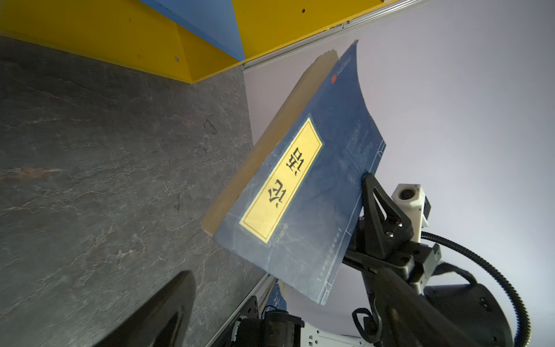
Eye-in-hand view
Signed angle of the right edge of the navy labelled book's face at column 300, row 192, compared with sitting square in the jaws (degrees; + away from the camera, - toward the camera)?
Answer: 37
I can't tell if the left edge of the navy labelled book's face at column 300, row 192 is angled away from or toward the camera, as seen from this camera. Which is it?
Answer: toward
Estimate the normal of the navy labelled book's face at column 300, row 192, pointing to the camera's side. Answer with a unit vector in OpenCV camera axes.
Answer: (0.60, 0.04, -0.80)
